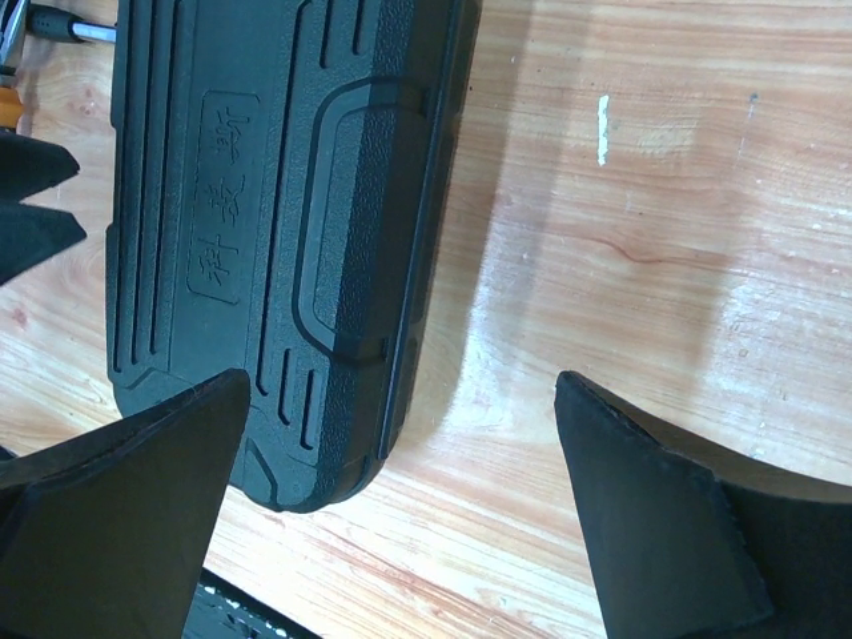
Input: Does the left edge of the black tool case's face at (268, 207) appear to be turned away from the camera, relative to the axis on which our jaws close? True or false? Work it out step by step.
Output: Normal (right, down, forward): x=-0.40, y=0.13, z=-0.91
Line between the fingertips: x=1.00, y=0.00, z=0.01
Result: True.
